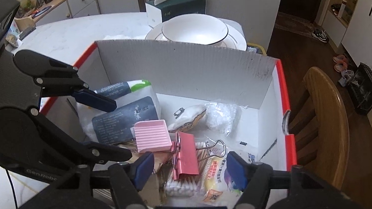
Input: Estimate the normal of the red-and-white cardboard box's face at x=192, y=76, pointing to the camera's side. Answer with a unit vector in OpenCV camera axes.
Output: (-0.22, 0.74, -0.64)
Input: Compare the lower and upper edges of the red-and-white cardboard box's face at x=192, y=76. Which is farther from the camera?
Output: Lower
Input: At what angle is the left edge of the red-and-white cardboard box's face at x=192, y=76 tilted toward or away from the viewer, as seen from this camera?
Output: Away by 15 deg
